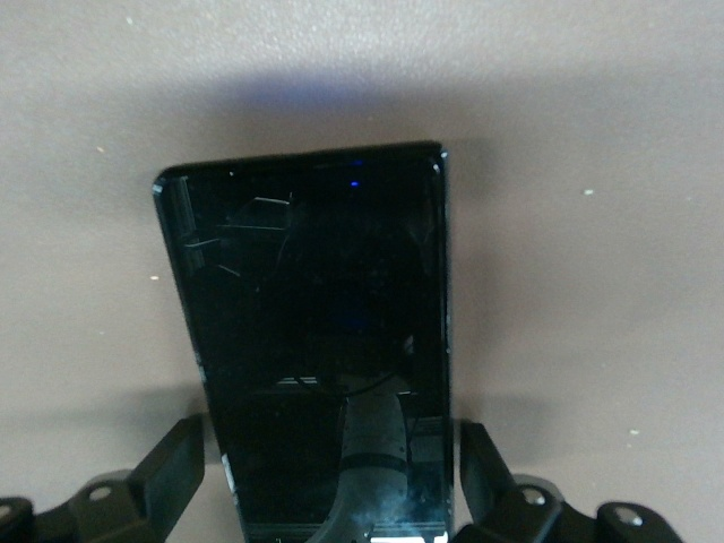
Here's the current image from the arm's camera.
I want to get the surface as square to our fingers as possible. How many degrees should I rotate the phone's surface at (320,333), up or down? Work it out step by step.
Normal (right, down, forward): [-0.03, 0.34, -0.94]
Fingers: [0.00, -0.11, 0.99]
Result: Turn it up by 14 degrees.

